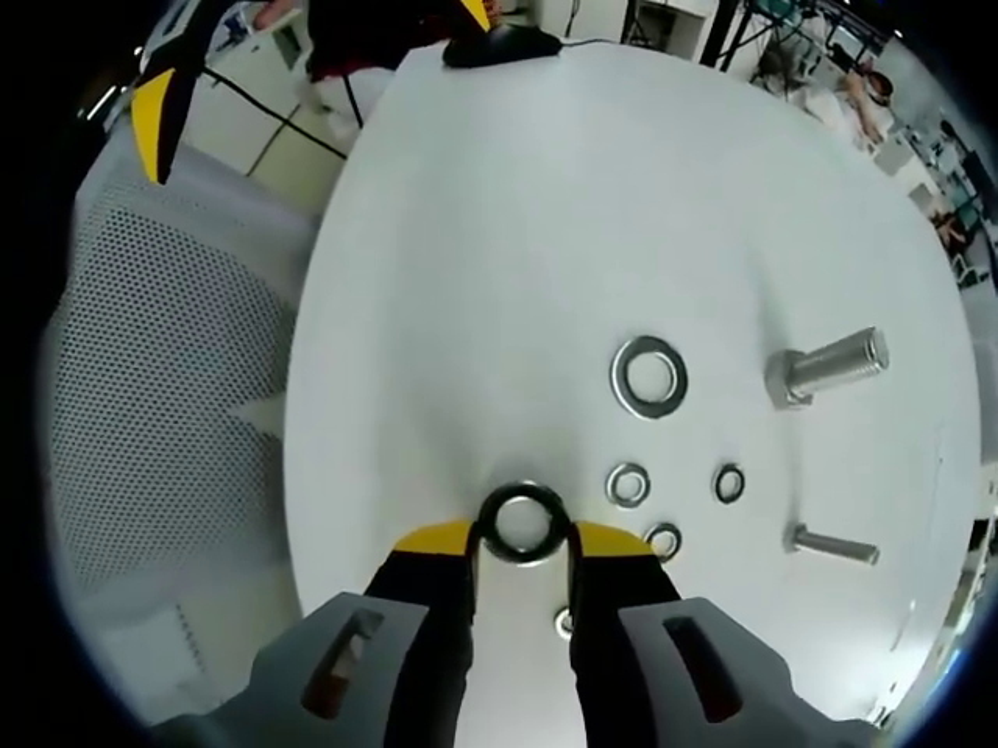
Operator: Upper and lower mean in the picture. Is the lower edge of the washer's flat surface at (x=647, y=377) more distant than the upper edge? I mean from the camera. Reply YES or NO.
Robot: NO
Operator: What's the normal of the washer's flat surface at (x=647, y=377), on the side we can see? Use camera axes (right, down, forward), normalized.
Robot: [-0.08, -0.23, -0.97]
